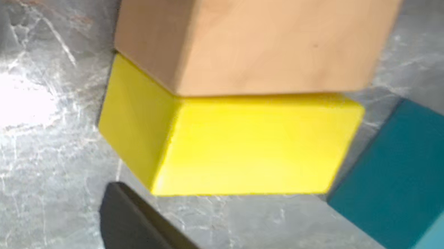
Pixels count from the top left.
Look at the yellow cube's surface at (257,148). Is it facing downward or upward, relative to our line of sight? down
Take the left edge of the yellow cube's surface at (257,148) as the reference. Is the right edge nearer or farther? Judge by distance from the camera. farther
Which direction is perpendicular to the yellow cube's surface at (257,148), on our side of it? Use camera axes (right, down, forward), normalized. [0.61, 0.54, -0.58]
